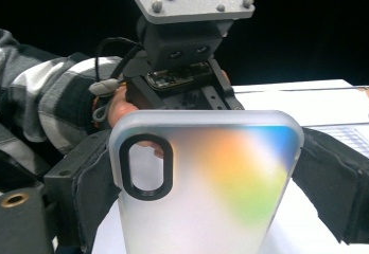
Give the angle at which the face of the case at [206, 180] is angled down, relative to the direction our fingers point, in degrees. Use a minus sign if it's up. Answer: 8
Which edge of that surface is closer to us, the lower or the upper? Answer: upper
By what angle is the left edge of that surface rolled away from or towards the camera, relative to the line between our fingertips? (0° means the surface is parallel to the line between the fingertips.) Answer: towards by 4°
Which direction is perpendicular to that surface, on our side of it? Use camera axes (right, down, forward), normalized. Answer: (0.06, 0.44, -0.90)
